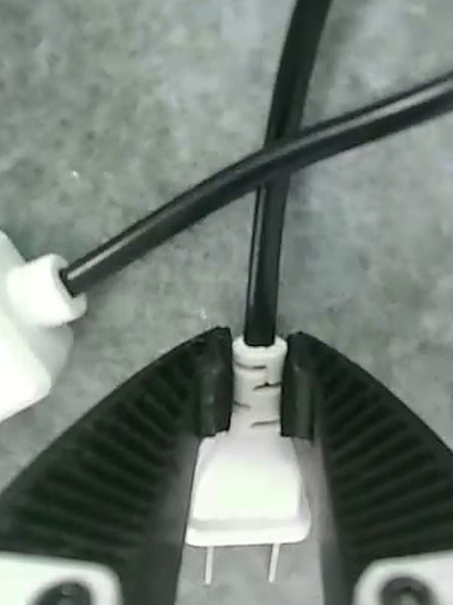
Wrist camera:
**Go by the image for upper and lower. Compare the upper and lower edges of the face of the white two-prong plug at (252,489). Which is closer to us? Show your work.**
Normal (right, down, forward): x=-0.02, y=0.22, z=-0.97
Result: upper

